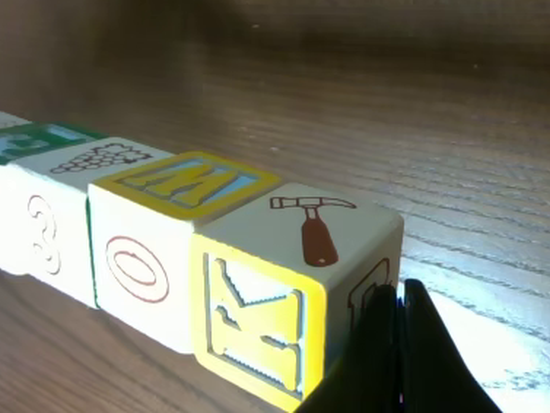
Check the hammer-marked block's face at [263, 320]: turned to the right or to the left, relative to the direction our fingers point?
Left
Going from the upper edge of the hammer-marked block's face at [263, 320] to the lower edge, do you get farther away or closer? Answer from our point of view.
Farther away
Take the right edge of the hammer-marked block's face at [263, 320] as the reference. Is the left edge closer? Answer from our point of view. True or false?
False
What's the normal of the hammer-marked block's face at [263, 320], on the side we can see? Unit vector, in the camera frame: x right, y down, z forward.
x=-0.63, y=0.28, z=-0.73
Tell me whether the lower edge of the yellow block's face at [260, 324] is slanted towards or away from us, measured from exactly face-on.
Away
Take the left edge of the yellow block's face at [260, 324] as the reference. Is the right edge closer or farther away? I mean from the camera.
Closer
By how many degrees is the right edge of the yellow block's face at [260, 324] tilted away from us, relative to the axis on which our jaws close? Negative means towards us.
-26
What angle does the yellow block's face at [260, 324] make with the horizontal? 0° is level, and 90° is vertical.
10 deg
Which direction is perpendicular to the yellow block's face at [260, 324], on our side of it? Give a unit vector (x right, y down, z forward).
x=-0.63, y=0.28, z=-0.72
